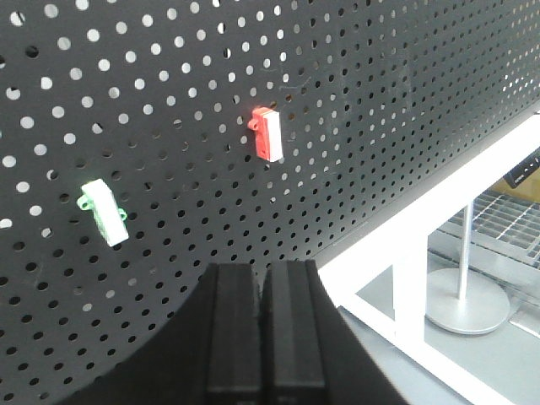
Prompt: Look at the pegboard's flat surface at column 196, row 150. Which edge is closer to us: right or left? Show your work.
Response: Normal (right, down, forward): (0.62, 0.35, -0.70)
Result: left

